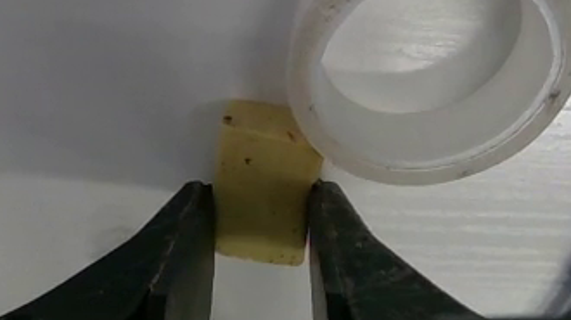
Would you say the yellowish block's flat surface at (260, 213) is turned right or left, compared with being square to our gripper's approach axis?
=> left
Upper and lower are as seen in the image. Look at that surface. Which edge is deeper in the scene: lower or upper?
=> the lower edge
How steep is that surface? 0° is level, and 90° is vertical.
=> 6°
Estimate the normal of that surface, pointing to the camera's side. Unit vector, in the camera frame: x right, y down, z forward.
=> [-0.13, 0.46, -0.88]
